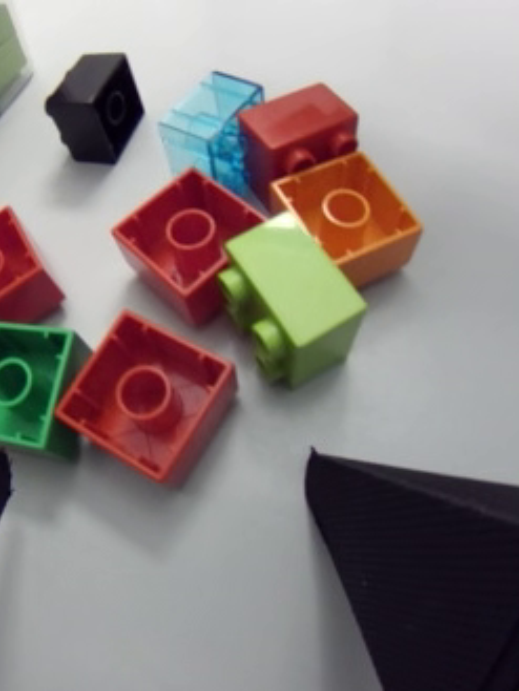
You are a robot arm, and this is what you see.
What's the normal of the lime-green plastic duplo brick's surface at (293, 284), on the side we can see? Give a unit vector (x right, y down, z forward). x=-0.01, y=-0.38, z=-0.93
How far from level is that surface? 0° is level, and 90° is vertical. 1 deg
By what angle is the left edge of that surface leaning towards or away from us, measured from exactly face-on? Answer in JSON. {"direction": "towards", "degrees": 3}
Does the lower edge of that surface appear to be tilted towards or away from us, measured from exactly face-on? Towards
